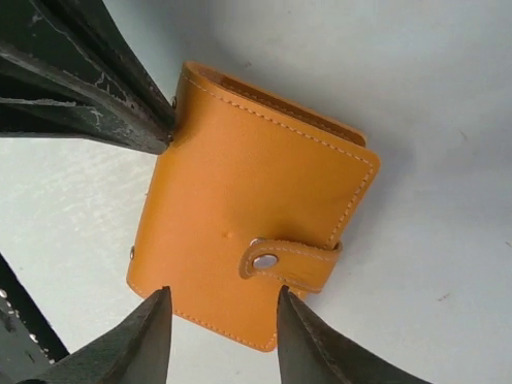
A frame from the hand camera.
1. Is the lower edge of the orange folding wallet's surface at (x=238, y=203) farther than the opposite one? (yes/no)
yes
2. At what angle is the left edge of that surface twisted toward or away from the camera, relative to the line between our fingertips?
14 deg away from the camera
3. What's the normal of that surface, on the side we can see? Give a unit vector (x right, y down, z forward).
x=-0.19, y=0.37, z=-0.91
